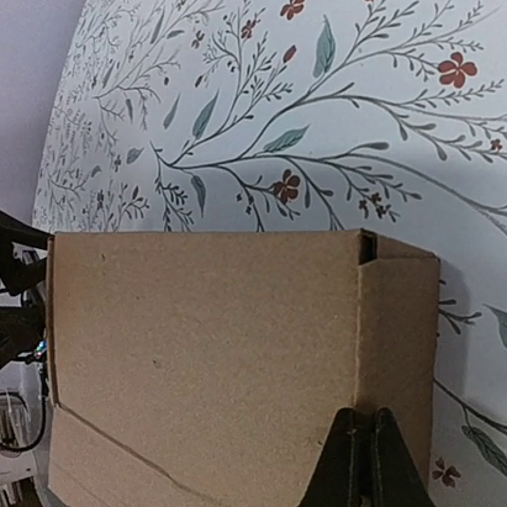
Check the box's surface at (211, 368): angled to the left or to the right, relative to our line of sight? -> left
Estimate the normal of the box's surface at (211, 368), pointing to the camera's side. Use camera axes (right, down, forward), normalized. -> x=-0.66, y=-0.05, z=-0.75
